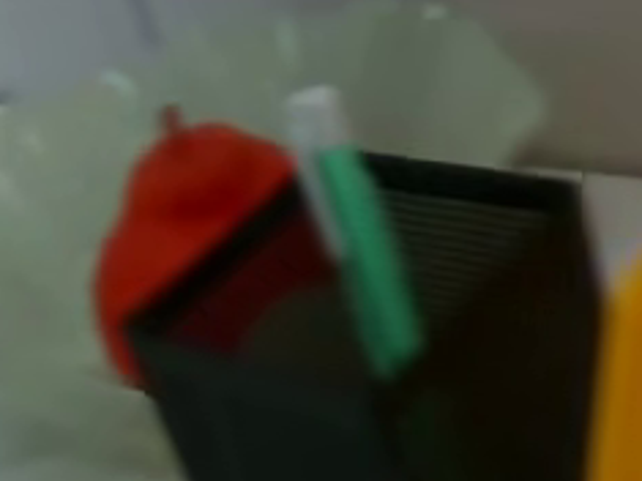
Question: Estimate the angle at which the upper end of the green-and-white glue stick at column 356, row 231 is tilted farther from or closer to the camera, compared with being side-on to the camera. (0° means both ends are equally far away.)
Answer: closer by 6°

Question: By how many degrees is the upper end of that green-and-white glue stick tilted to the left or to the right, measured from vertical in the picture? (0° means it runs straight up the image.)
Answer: left by 20°

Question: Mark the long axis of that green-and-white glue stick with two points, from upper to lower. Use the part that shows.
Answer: column 305, row 87 and column 407, row 371

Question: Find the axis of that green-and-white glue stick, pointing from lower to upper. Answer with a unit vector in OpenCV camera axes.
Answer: [-0.35, -0.93, -0.10]

